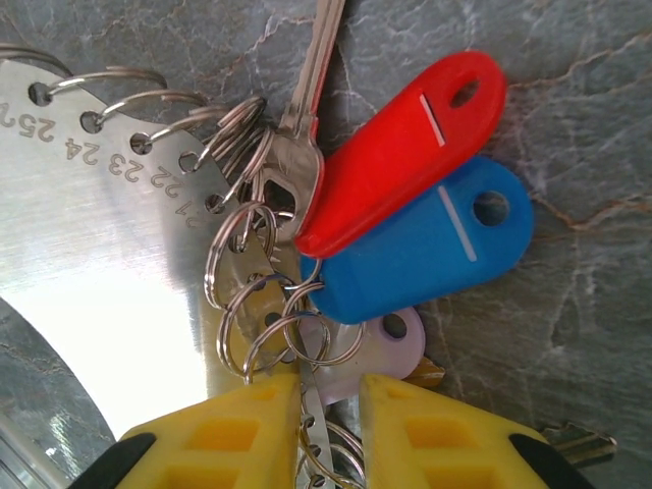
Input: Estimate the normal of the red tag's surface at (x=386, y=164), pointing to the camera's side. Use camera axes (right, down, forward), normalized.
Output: (-0.63, -0.02, -0.78)
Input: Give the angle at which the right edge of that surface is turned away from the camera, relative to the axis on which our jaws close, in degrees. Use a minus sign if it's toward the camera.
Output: -38
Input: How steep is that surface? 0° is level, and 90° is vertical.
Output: 17 deg
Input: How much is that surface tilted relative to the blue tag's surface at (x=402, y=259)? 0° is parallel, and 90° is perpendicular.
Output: 17 deg
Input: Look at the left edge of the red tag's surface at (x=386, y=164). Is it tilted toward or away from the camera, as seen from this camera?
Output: away from the camera
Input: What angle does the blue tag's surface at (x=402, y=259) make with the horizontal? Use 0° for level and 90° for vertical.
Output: 2 deg
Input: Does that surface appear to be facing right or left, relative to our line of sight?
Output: left
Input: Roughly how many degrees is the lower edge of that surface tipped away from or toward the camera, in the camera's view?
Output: 17 deg away from the camera
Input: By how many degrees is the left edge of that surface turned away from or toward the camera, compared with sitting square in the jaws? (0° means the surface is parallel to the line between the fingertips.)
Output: 30 deg away from the camera
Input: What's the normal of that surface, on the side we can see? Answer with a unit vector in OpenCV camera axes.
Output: (-0.50, 0.24, -0.83)
